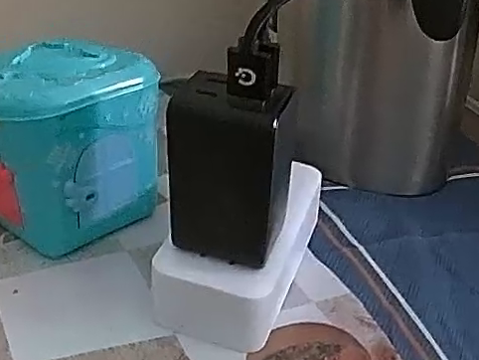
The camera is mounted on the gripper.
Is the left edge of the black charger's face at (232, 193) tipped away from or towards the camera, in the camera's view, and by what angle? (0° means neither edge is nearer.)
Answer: Away by 17°.
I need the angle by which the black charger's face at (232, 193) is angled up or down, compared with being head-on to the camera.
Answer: Down by 31°.
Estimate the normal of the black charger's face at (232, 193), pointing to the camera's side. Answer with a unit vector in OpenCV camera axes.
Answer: x=-0.25, y=0.48, z=-0.84
